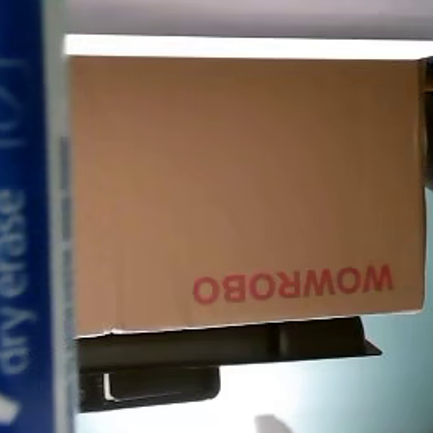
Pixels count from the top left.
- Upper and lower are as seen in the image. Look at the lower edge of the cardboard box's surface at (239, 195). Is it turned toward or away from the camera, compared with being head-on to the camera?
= Away.
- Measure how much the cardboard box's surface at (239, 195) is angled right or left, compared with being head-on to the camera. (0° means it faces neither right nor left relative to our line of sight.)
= Right by 12°.
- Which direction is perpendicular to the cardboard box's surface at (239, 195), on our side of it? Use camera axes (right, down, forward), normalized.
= (0.16, 0.20, -0.97)
